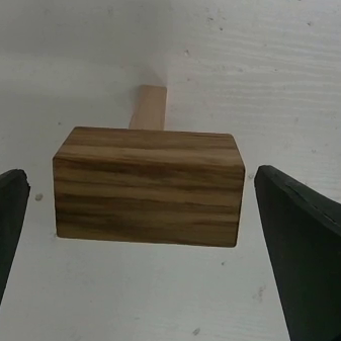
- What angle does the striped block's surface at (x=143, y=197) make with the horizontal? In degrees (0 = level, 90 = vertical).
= 1°
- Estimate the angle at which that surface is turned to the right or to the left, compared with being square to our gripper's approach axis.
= to the left by 4°
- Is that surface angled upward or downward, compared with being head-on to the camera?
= downward
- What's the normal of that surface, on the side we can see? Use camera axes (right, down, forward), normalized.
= [-0.02, 0.43, -0.90]
